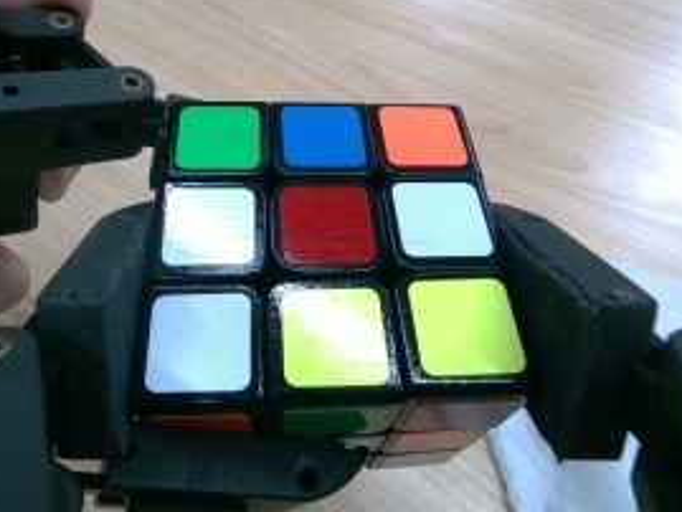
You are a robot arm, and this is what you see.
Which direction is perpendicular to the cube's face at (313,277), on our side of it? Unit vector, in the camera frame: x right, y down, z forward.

x=0.12, y=-0.51, z=-0.85

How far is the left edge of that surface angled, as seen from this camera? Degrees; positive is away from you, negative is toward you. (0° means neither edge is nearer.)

-5

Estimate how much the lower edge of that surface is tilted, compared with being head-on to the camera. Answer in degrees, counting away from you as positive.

-29

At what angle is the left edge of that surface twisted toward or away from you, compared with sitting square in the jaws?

0°

